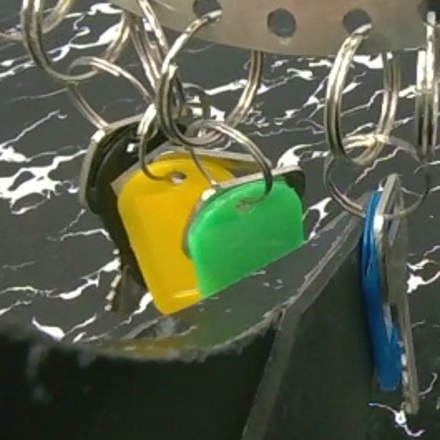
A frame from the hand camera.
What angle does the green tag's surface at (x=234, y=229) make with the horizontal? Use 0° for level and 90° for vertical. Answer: 77°.
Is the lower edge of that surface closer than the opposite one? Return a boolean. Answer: False
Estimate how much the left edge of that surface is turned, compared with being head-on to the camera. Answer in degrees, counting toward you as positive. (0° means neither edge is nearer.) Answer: 13
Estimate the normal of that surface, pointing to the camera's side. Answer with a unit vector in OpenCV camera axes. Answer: (0.17, 0.52, -0.84)
